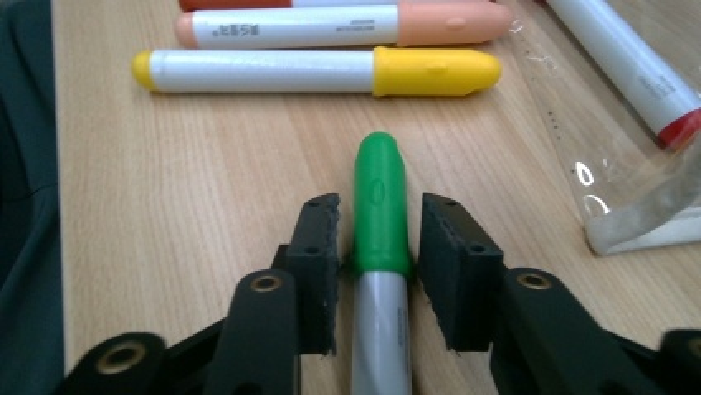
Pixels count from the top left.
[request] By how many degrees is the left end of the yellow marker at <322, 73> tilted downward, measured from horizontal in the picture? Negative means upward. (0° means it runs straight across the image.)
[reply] 0
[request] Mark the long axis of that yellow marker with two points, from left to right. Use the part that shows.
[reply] <133, 73> and <500, 73>
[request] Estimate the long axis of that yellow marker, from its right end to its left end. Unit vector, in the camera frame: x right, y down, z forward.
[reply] (-1.00, 0.00, -0.02)
